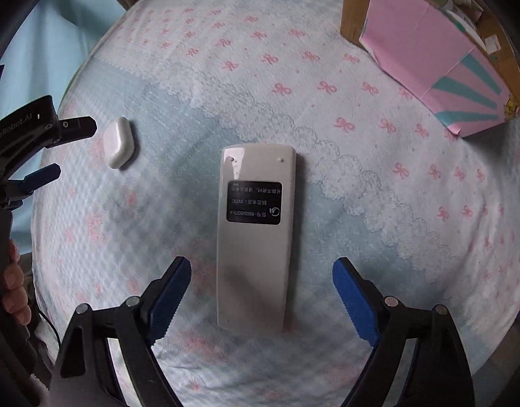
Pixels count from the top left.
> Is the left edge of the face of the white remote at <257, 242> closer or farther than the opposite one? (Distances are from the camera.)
farther
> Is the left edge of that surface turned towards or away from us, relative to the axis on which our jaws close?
away
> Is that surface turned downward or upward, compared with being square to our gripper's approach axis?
up
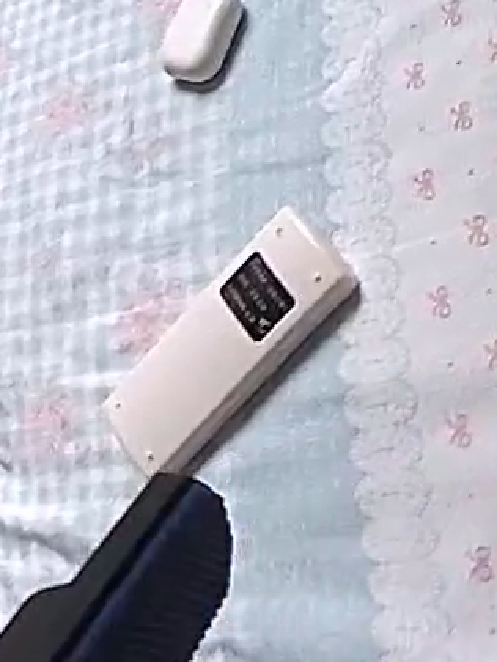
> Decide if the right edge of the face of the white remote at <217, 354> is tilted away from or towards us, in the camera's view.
towards
